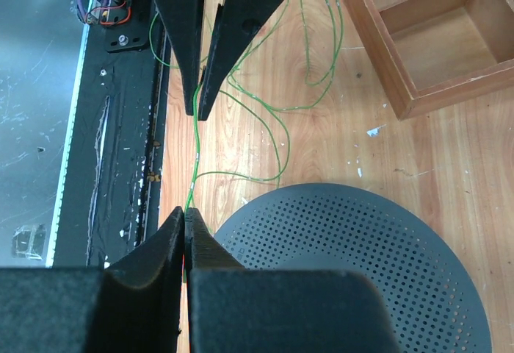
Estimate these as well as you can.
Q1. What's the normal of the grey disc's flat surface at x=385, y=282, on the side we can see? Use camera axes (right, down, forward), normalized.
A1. [-0.18, -0.21, -0.96]

